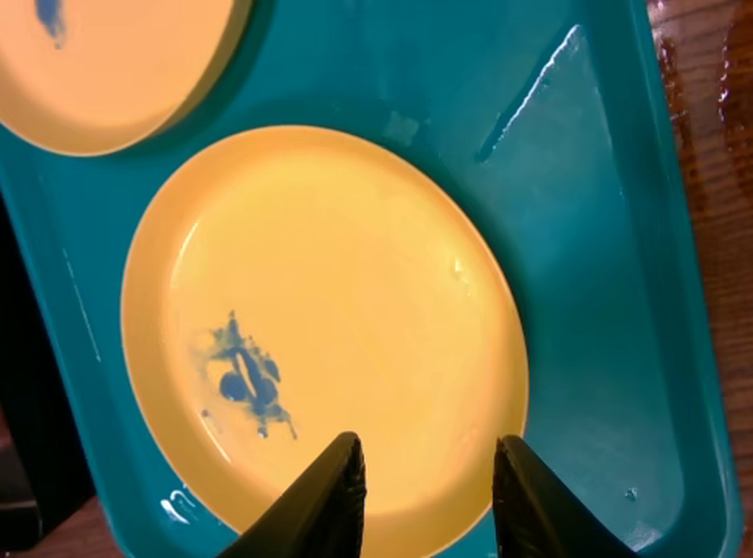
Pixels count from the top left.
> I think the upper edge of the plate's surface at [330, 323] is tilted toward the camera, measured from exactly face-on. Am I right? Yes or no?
yes
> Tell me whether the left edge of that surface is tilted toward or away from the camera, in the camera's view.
away from the camera
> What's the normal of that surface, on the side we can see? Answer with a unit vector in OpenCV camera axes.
(-0.40, 0.17, -0.90)
